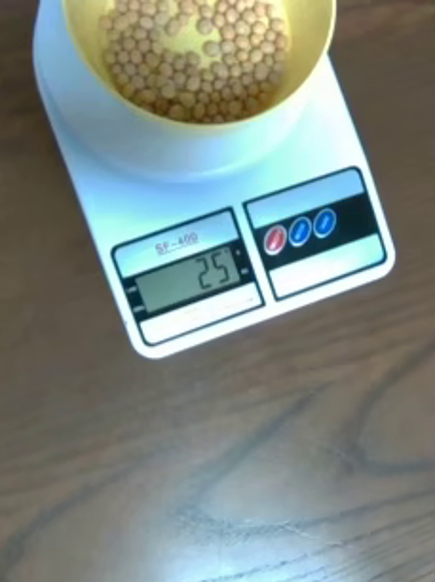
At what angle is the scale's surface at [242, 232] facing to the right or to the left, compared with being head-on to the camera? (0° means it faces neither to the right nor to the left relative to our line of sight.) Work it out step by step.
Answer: Normal (right, down, forward): (0.10, -0.02, -0.99)
Result: 8 degrees right
